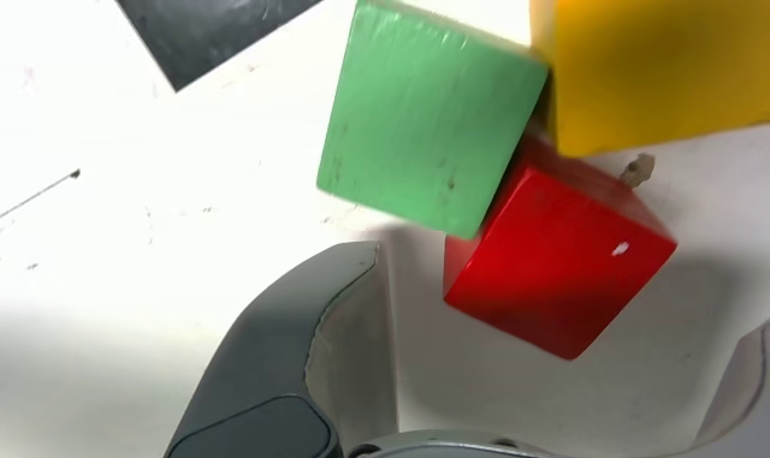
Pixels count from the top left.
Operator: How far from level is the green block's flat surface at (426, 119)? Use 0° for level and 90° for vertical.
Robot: 2°
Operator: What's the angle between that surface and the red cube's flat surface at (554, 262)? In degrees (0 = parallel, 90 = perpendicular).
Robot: 1°
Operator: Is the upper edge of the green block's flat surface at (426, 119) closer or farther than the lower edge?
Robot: closer
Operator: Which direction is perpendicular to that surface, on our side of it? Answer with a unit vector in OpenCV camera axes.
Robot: x=-0.14, y=0.39, z=-0.91
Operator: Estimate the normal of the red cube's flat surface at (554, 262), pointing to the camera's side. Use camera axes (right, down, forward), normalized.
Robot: x=-0.14, y=0.41, z=-0.90
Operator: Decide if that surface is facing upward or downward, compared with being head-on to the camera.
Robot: downward
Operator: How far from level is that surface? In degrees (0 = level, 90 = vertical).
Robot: 1°
